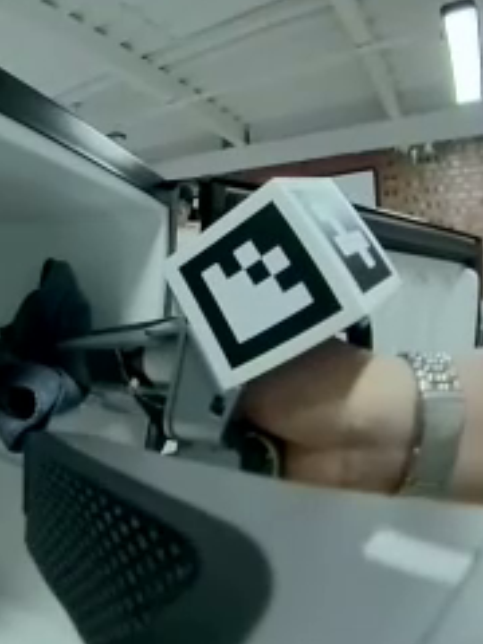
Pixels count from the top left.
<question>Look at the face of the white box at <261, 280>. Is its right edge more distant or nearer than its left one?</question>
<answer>Nearer.</answer>
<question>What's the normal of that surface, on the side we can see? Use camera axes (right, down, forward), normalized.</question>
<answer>x=-0.27, y=0.02, z=-0.96</answer>
